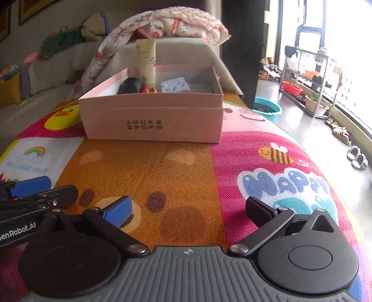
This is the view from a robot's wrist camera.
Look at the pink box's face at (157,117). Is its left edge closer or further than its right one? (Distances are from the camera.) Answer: Further.
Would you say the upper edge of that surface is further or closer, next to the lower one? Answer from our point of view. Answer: Closer.
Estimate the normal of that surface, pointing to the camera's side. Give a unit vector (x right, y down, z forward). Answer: [-0.08, 0.58, -0.81]
